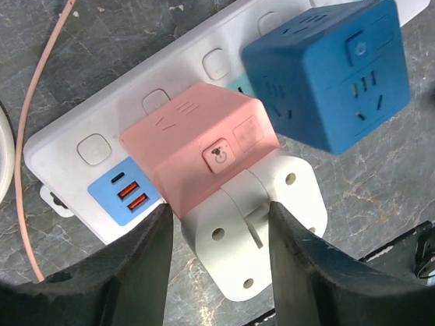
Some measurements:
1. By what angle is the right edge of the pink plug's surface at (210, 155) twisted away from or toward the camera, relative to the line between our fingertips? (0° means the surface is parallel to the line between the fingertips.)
23° away
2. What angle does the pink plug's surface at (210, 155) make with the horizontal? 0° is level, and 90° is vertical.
8°
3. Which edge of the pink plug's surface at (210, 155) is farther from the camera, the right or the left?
right
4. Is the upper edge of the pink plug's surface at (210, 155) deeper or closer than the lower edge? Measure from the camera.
closer
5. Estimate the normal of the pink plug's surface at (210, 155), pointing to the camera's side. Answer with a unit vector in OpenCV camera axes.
x=0.38, y=0.22, z=-0.90
